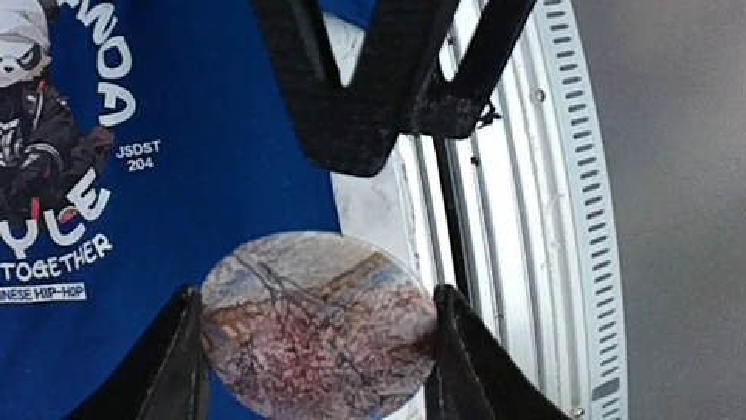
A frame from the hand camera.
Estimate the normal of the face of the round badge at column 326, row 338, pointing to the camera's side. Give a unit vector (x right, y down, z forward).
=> [0.00, 0.27, -0.96]
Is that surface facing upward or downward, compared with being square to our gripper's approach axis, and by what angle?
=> 28 deg upward
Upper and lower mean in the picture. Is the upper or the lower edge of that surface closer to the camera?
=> the upper edge
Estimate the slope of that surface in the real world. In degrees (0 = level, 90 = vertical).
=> 16 deg
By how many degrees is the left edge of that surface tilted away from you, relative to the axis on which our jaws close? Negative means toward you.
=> 6
